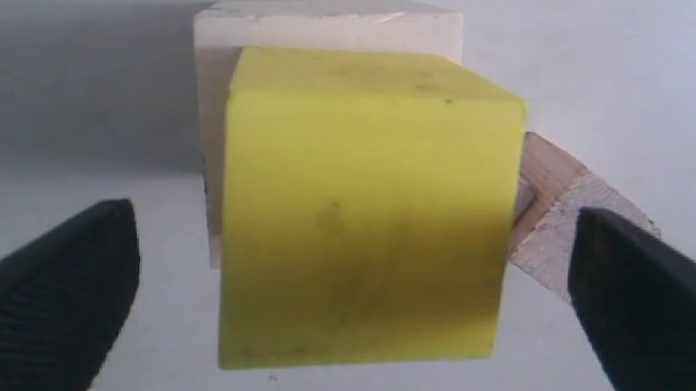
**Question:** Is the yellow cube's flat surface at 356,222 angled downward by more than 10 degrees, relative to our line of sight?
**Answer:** yes

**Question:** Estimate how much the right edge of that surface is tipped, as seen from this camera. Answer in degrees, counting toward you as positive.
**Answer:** -9

